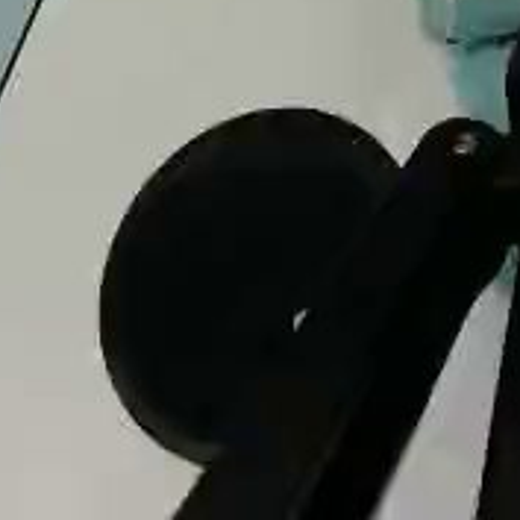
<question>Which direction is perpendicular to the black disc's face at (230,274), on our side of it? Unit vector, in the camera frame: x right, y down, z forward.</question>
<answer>(-0.45, 0.14, -0.88)</answer>
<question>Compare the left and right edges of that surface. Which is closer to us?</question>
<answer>right</answer>
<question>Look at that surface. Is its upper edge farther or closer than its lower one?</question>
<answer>closer</answer>
